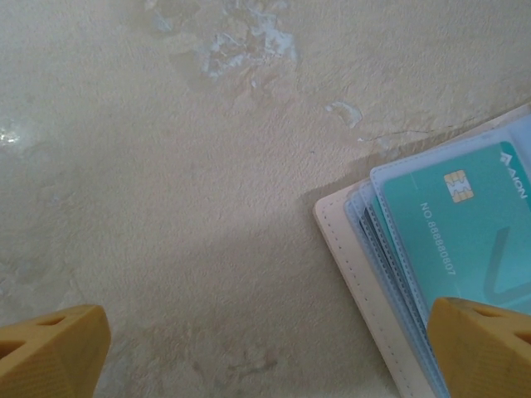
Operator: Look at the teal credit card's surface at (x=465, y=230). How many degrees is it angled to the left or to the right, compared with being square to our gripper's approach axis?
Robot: 1 degree right
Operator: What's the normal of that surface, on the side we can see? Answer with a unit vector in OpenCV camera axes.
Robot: (0.01, -0.16, -0.99)
